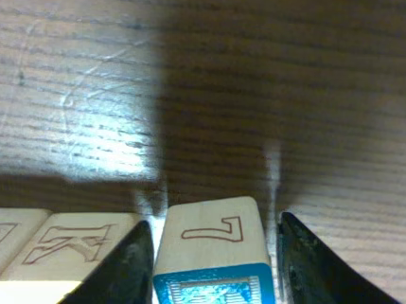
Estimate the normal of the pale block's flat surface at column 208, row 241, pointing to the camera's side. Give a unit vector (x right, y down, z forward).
[-0.13, -0.91, -0.38]
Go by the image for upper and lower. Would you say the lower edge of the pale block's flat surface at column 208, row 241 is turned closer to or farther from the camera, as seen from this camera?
Closer
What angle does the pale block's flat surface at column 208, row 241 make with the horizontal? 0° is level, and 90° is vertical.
89°
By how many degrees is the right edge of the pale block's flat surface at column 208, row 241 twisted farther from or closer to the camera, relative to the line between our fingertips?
Closer by 7°
